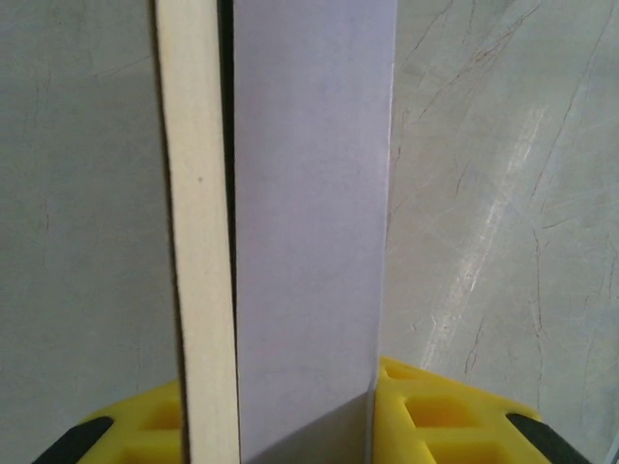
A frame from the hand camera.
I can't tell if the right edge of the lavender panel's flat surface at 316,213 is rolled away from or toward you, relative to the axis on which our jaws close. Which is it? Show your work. Normal (right, down, forward): x=0.22, y=0.12, z=-0.97
Line between the fingertips: x=1.00, y=-0.01, z=0.01
Result: away
